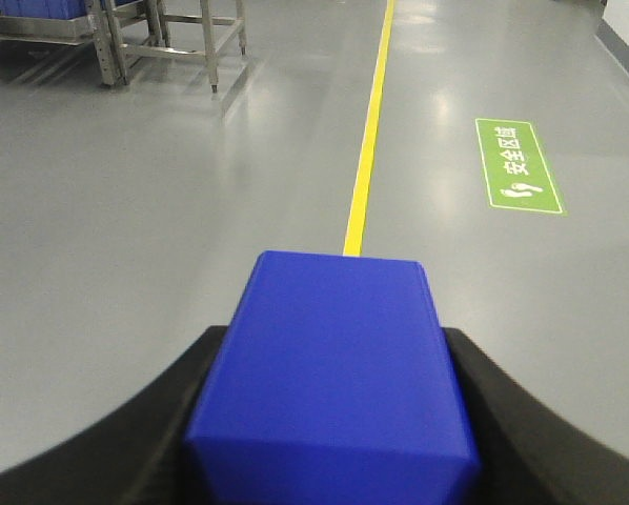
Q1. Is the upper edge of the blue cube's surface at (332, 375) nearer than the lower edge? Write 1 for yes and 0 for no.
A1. 0

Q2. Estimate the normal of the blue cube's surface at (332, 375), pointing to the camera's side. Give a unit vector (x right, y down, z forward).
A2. [0.03, -0.87, -0.49]

